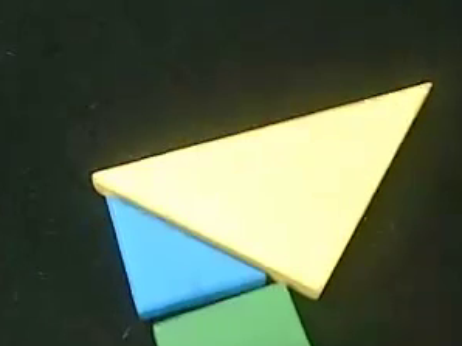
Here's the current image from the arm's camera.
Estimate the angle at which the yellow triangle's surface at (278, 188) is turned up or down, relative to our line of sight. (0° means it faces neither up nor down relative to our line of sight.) up by 27°
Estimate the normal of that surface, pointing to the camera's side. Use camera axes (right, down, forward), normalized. [0.04, -0.48, -0.88]
